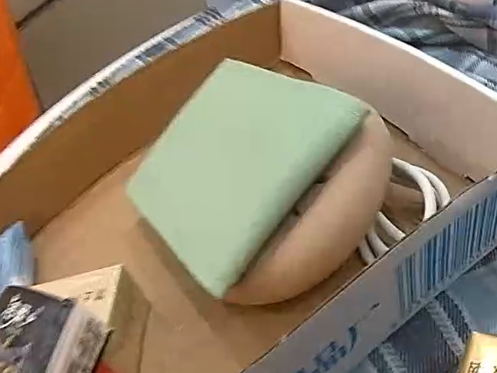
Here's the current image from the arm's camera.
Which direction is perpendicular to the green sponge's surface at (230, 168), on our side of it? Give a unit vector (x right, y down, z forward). (-0.62, -0.51, -0.60)
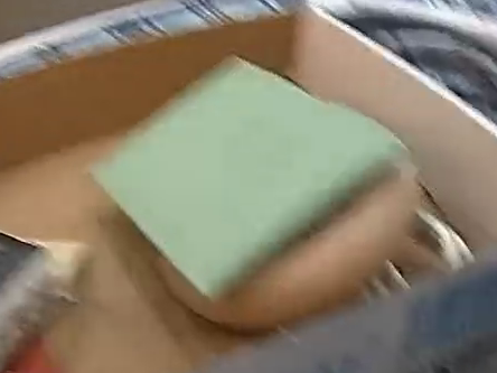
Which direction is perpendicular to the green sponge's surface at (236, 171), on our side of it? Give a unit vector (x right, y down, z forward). (-0.39, -0.71, -0.59)
